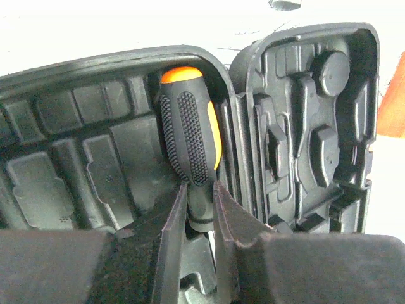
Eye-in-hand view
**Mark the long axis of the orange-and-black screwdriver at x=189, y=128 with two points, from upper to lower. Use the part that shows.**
x=177, y=67 and x=200, y=186

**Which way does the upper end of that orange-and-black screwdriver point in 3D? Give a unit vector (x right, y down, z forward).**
[-0.17, -0.94, -0.30]

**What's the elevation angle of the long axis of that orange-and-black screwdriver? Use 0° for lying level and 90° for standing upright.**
3°

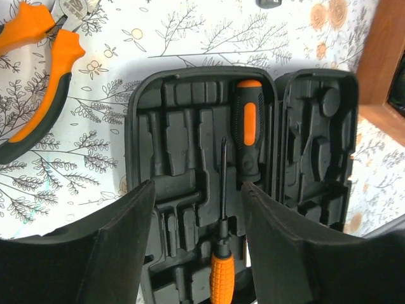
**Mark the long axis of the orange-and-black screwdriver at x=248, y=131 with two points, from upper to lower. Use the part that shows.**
x=250, y=79 and x=245, y=181

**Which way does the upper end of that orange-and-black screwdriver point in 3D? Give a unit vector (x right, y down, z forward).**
[-0.01, -0.95, -0.32]

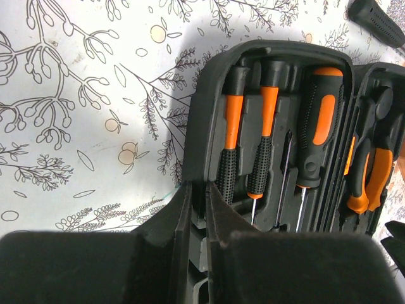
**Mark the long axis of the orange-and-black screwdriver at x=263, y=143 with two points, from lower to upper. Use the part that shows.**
x=251, y=223 and x=275, y=60

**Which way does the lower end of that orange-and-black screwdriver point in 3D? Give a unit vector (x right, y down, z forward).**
[-0.08, 0.96, 0.26]

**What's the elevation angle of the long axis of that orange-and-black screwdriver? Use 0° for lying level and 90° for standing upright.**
1°

